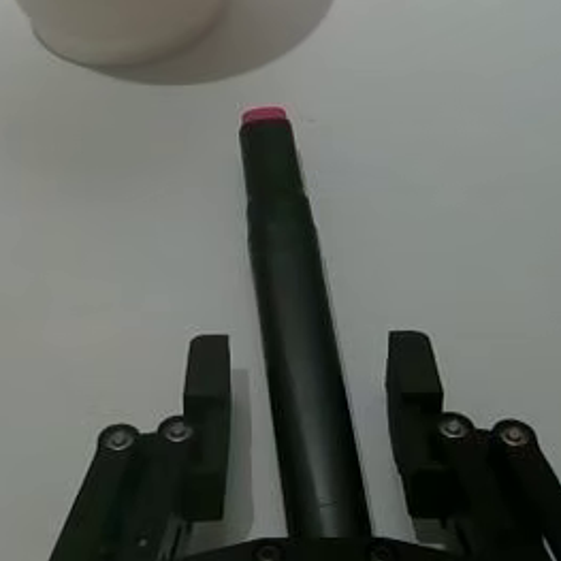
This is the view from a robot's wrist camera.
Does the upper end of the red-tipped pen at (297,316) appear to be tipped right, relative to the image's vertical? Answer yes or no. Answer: No.
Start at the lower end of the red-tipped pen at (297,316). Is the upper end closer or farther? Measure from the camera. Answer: Farther.
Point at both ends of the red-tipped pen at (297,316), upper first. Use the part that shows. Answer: (264,107) and (332,542)
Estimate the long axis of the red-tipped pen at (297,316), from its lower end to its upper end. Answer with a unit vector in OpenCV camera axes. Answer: [-0.12, -0.85, 0.51]
